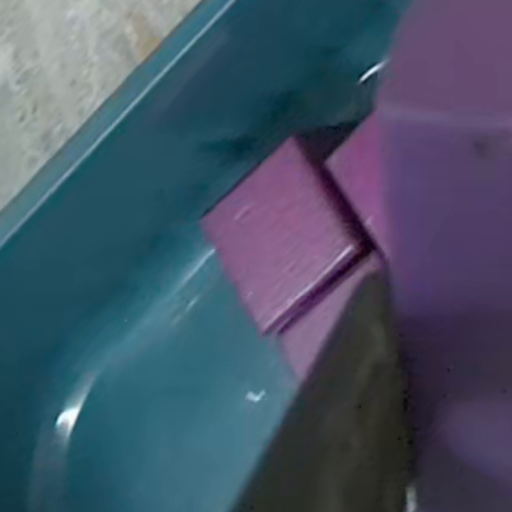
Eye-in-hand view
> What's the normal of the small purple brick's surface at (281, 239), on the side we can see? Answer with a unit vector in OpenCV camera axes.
x=-0.52, y=0.15, z=-0.84
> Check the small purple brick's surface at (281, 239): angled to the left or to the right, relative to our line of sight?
Left
